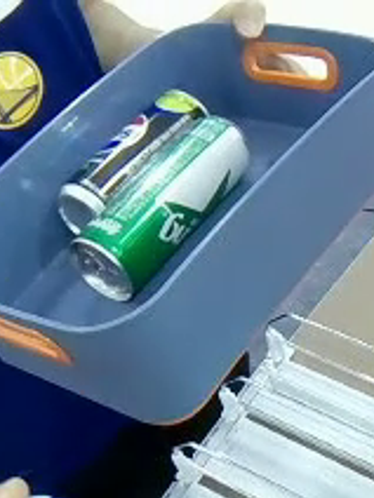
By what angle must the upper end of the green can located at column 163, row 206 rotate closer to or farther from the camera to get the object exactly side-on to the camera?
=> Turn it 23° closer to the camera
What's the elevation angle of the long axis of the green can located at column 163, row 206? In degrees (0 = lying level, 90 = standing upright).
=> 3°
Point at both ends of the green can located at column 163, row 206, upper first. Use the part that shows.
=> column 240, row 131 and column 89, row 284
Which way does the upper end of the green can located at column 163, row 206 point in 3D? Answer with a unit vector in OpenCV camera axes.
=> x=0.63, y=-0.68, z=0.37
